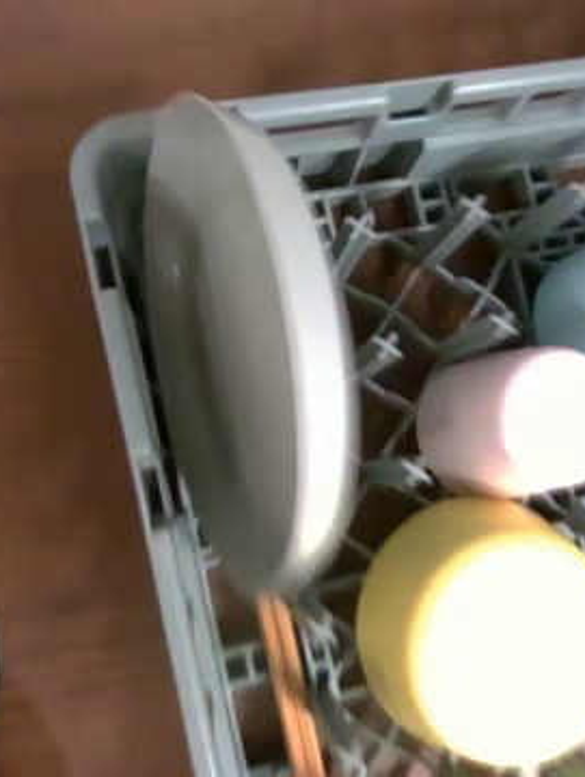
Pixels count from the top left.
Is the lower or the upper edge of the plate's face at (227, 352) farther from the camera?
The lower edge.
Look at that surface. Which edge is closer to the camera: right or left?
The right edge.
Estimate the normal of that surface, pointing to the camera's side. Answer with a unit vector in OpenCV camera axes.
x=-0.88, y=0.17, z=-0.45
